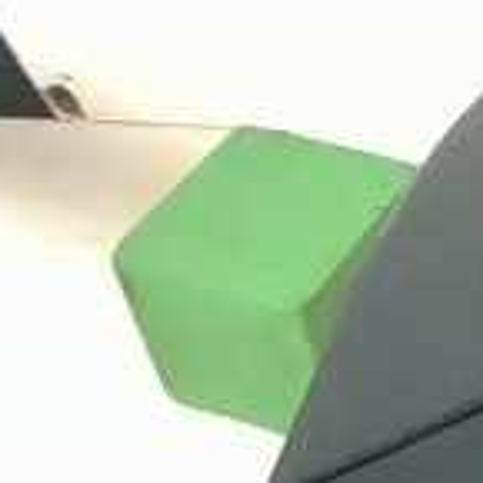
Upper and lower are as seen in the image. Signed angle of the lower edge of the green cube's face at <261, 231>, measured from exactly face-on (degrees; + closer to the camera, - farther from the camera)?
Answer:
45
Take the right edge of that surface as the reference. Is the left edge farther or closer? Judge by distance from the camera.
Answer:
Farther
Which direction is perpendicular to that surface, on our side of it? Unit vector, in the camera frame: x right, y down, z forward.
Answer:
(-0.28, -0.68, -0.68)
